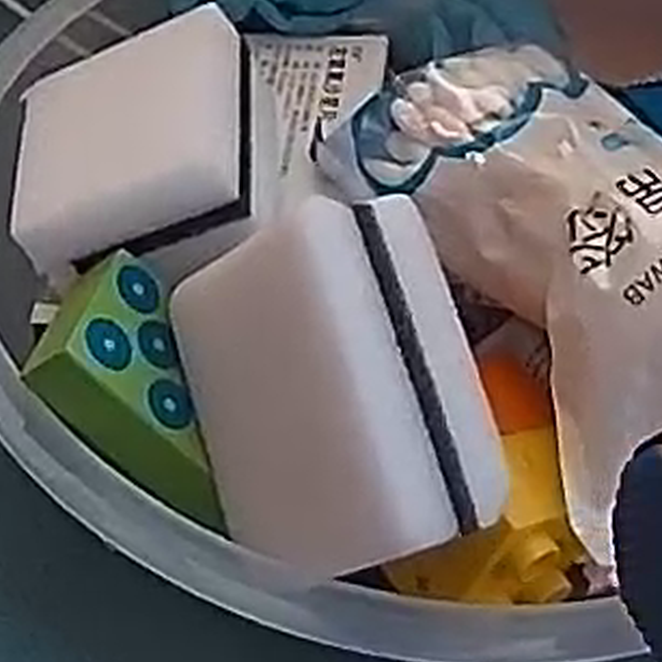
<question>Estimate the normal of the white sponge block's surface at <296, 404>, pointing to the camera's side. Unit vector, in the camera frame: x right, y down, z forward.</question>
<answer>x=-0.69, y=0.08, z=-0.72</answer>
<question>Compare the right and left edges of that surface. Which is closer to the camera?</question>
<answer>The right edge</answer>
